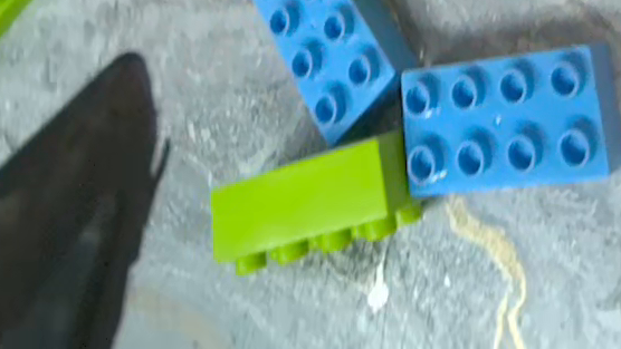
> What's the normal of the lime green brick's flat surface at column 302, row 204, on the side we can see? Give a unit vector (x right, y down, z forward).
[-0.59, 0.13, -0.80]
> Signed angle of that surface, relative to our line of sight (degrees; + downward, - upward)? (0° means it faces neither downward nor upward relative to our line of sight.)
11
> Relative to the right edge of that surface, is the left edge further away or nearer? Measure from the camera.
Further away
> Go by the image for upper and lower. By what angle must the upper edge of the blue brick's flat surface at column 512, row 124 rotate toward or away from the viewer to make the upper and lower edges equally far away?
Turn it 5 deg away from the viewer
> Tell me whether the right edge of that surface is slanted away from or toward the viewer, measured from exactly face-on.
Toward
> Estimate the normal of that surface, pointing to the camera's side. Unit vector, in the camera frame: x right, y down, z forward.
[-0.58, 0.09, -0.81]
